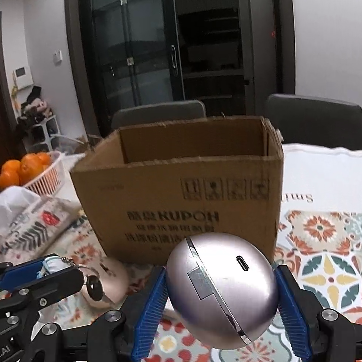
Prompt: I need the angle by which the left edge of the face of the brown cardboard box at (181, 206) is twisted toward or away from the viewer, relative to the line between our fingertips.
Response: away by 5 degrees

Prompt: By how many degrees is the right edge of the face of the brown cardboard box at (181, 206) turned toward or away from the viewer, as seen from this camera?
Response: toward by 16 degrees

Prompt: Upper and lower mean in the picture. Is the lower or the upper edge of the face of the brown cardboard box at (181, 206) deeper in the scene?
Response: lower

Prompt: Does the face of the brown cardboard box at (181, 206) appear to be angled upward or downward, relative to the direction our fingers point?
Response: down

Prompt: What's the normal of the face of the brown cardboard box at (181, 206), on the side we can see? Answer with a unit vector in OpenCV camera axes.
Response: [-0.22, 0.51, -0.83]

